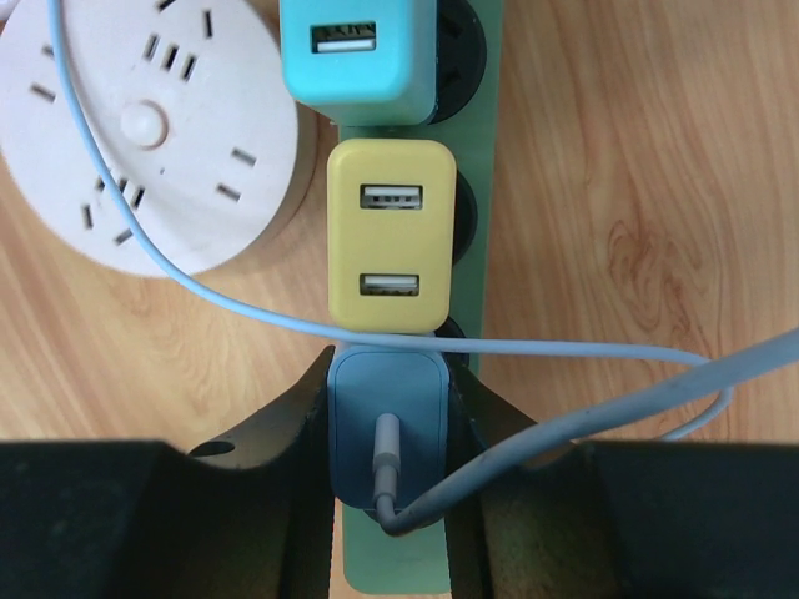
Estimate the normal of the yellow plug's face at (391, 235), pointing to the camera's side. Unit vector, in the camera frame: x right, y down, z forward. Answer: (-0.02, 0.22, -0.98)
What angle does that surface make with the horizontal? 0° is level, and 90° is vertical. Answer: 2°.
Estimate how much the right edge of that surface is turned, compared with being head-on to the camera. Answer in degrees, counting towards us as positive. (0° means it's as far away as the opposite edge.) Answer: 2
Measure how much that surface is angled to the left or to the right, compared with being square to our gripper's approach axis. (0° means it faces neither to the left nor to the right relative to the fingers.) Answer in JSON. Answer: {"direction": "left", "degrees": 2}
